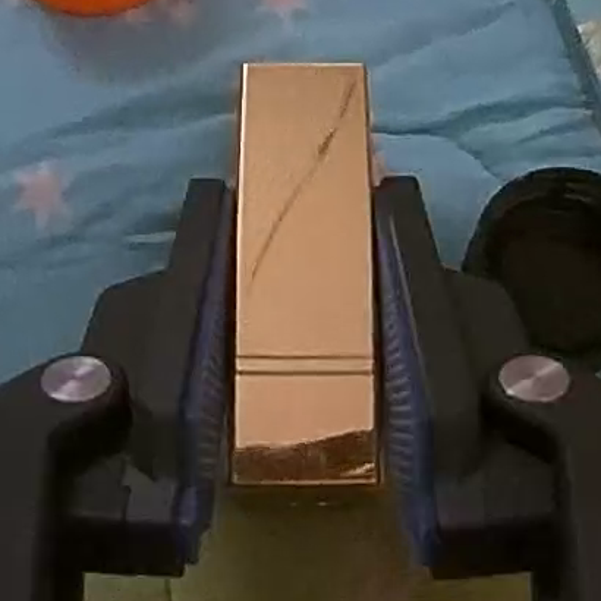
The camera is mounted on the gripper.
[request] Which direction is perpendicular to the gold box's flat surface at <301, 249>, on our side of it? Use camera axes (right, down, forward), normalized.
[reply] (-0.03, -0.33, -0.94)
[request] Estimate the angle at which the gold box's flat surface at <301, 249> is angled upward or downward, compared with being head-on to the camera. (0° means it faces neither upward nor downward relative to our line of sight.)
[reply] 22 deg up
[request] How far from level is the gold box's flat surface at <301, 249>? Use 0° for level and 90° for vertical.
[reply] 6 deg
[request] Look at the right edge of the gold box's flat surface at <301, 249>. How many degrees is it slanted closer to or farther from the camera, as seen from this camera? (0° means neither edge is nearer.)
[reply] 2 deg closer
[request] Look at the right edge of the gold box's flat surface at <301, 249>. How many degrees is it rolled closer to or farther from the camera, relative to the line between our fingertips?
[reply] 2 deg closer
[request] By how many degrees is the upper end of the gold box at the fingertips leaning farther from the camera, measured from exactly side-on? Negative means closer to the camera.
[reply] 21
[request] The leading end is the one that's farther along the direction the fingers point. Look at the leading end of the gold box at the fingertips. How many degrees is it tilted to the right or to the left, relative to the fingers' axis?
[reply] 1 deg right
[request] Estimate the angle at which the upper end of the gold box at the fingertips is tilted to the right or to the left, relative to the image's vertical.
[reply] 1 deg right
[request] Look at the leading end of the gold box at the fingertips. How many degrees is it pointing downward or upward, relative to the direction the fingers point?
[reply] 35 deg up
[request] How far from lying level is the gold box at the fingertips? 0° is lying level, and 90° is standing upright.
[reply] 1 deg
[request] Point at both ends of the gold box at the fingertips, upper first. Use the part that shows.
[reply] <303, 64> and <298, 487>
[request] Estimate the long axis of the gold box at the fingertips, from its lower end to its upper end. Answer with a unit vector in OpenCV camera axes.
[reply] (0.01, -0.95, 0.32)
